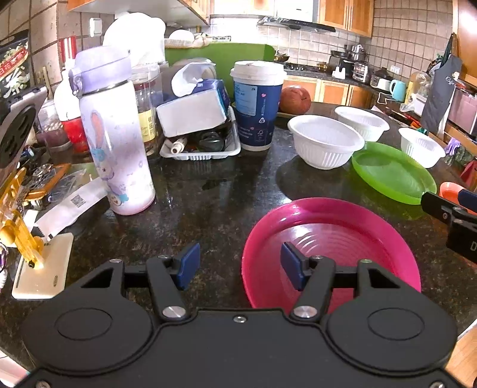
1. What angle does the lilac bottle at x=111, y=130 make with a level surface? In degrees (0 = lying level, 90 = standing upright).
88 degrees
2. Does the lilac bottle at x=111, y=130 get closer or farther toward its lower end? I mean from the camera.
farther
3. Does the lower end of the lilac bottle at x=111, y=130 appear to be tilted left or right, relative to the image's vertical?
right
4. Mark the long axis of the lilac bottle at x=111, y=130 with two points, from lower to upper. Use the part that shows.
x=138, y=212 and x=96, y=46
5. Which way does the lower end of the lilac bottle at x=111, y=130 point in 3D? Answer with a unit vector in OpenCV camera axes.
(0.01, 0.77, 0.63)
